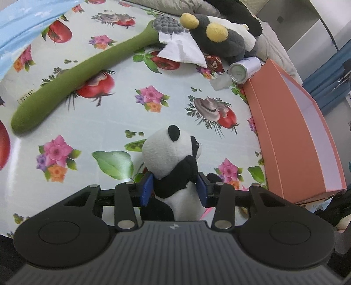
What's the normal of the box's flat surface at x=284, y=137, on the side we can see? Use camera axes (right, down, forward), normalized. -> x=-0.91, y=-0.23, z=-0.35
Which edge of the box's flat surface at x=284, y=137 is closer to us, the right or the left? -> The right edge
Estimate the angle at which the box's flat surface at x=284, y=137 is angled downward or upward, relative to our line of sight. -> Upward by 16 deg
